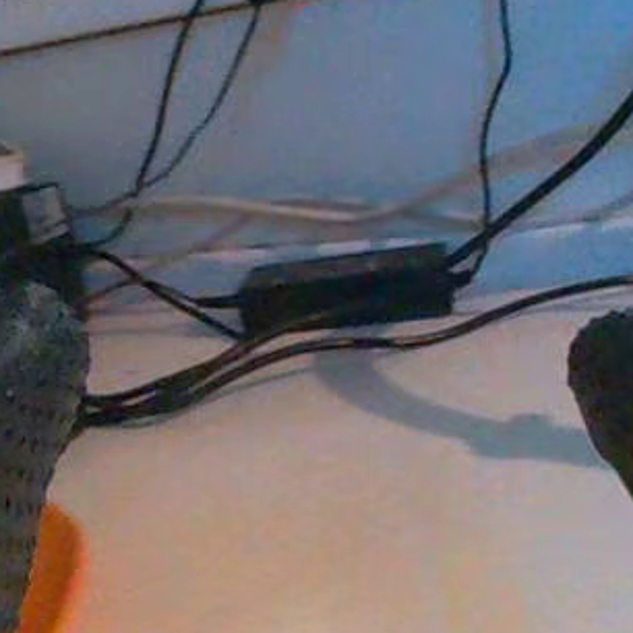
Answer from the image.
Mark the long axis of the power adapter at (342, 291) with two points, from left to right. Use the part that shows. (232, 302) and (454, 280)
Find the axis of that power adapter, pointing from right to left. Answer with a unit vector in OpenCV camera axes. (-0.98, 0.09, 0.17)
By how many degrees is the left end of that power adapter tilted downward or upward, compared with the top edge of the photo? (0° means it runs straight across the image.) Down by 6 deg
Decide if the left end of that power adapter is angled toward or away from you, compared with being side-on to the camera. Away
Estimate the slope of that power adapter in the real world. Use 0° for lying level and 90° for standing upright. 1 deg
